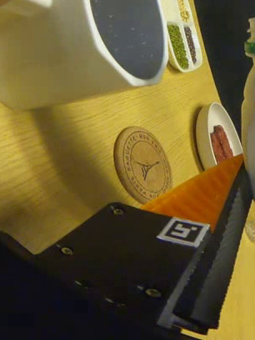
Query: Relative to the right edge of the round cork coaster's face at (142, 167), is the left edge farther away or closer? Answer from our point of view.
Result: closer
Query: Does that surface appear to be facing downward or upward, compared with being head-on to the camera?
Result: up
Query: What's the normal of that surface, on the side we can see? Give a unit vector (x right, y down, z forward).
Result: x=0.75, y=-0.16, z=-0.64
